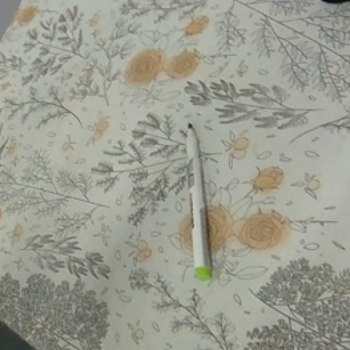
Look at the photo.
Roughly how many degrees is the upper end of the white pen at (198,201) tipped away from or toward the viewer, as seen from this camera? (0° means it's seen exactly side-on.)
away by 31°

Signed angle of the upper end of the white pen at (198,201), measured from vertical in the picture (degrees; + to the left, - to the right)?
4

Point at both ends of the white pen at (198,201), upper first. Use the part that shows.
(192,123) and (203,280)

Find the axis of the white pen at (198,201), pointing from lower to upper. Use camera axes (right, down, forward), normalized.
(-0.05, -0.84, 0.55)

